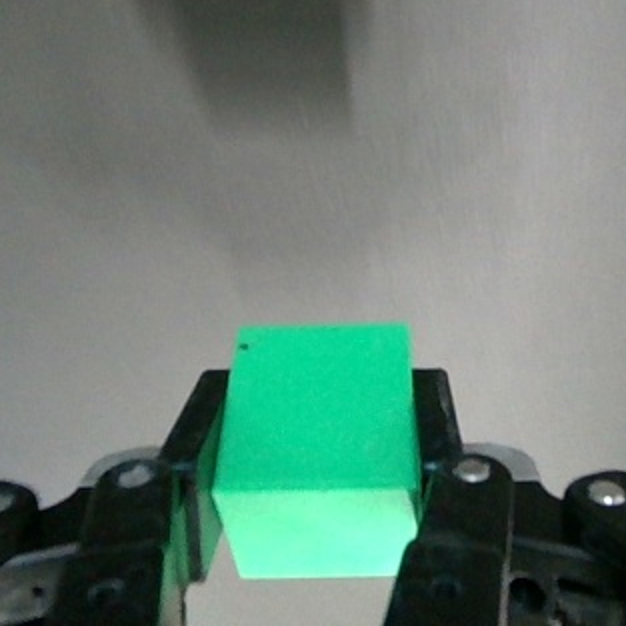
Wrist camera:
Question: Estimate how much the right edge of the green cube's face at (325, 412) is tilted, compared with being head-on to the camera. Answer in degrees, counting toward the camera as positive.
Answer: 5

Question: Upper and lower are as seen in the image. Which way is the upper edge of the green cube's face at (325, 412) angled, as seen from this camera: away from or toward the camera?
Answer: Away

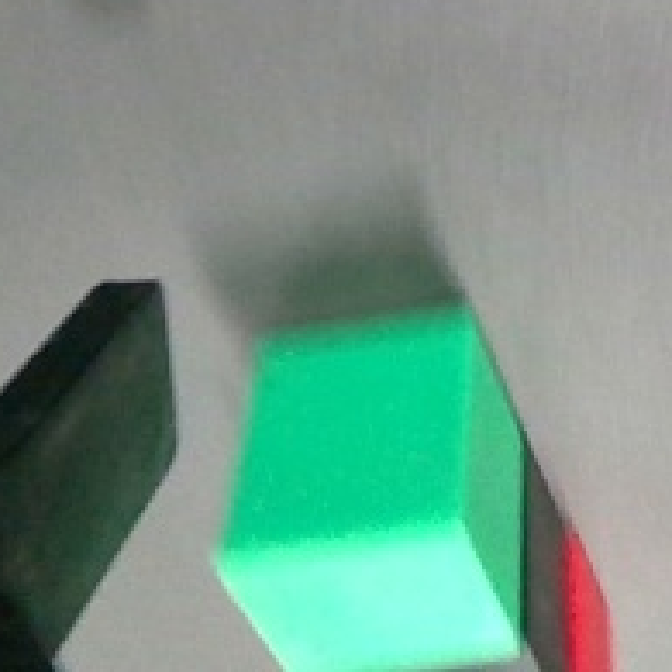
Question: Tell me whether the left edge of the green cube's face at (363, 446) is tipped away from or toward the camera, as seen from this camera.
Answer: Away

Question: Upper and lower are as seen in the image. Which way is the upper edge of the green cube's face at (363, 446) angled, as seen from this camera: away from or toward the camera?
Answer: Away

